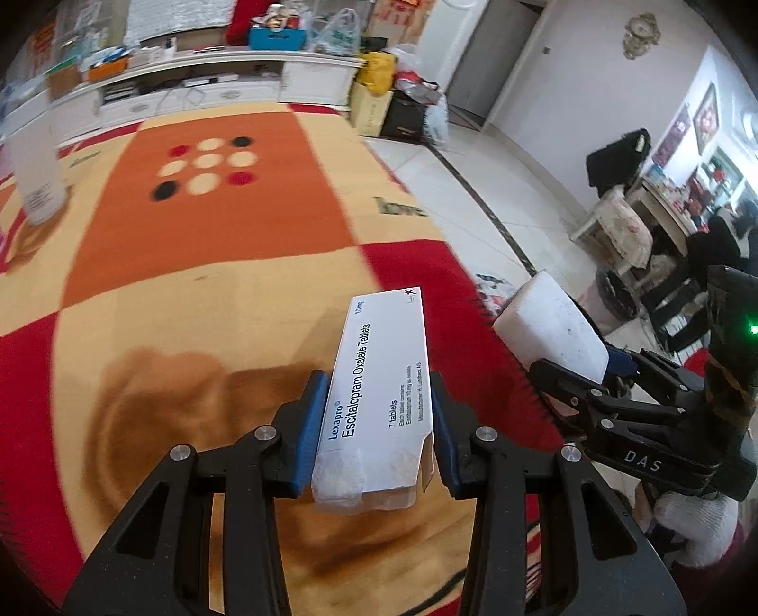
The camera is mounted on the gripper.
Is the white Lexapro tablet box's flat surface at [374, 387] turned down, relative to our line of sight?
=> No
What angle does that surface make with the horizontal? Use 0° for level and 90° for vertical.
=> 33°
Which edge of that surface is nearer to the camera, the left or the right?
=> The right edge
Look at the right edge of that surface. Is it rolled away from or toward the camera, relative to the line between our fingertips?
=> Toward
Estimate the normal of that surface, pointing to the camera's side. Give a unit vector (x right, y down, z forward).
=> x=-0.16, y=-0.82, z=-0.55
